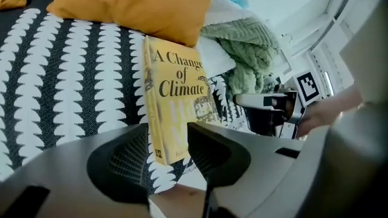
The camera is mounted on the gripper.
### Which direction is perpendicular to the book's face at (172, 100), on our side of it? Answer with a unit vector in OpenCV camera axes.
[0.70, -0.14, -0.70]

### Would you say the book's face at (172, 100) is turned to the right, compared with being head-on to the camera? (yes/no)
yes

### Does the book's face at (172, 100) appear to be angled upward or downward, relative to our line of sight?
up

